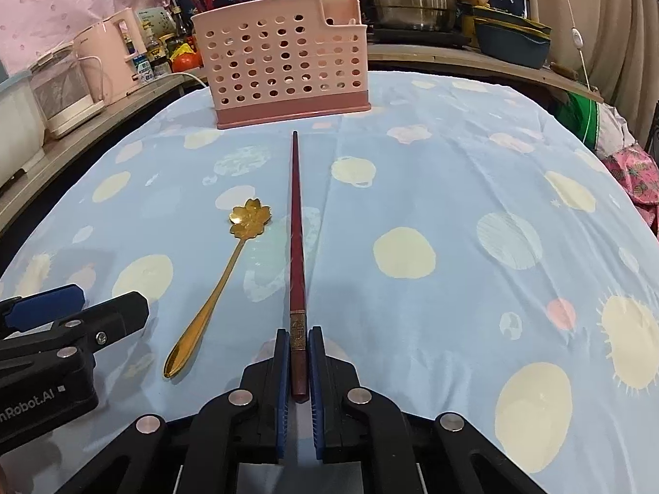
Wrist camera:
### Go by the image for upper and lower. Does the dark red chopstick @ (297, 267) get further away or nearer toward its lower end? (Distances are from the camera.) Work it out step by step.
Ends: lower (300, 403); upper (294, 131)
Axis, upper to lower (right, down, forward): x=0.09, y=0.69, z=-0.72
Result: Nearer.

